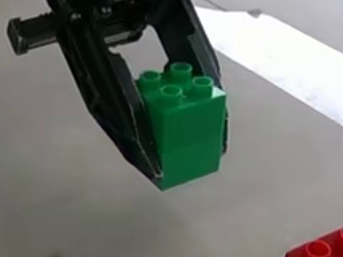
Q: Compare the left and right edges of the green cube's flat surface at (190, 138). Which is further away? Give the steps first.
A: Normal (right, down, forward): [0.47, 0.40, -0.79]
Result: right
